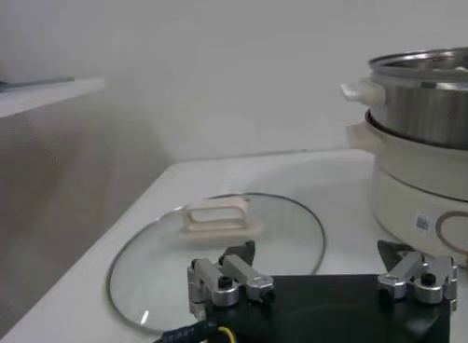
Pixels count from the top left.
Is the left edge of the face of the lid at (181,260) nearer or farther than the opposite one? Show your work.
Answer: Normal (right, down, forward): (-0.16, -0.90, -0.40)
Result: farther
